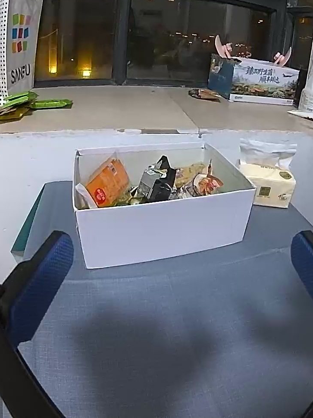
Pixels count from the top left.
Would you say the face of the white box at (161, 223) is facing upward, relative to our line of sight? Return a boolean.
false

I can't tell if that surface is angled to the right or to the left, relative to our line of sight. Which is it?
to the right

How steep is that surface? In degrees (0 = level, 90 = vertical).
90°

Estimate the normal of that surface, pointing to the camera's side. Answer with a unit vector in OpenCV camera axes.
x=0.26, y=0.58, z=-0.77

